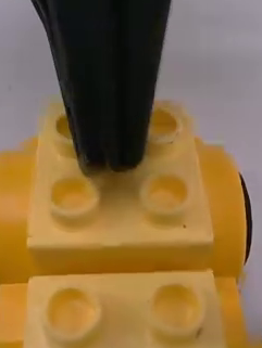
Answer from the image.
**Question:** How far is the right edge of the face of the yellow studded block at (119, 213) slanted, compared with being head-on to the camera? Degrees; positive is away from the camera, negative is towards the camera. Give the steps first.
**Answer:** Normal (right, down, forward): (0.10, -0.41, -0.91)
Result: 5

